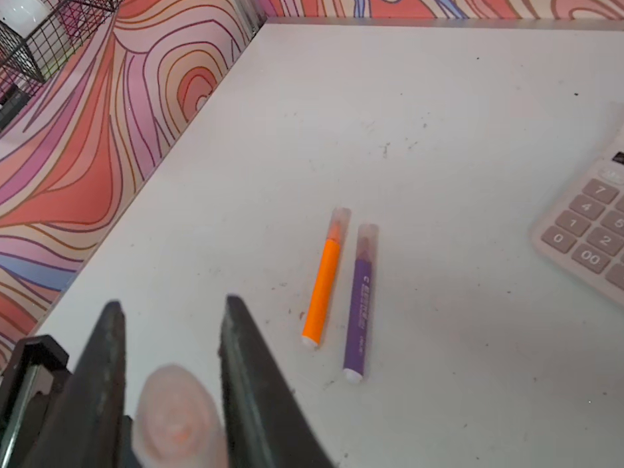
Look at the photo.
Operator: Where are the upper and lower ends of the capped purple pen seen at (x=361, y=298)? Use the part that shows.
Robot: (x=368, y=223) and (x=353, y=381)
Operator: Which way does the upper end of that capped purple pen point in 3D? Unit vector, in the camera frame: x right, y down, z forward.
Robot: (0.21, -0.84, 0.51)
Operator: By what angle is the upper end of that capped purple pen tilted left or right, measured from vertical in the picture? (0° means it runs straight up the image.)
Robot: 6° right.
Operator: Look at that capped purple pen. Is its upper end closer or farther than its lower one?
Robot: Farther.
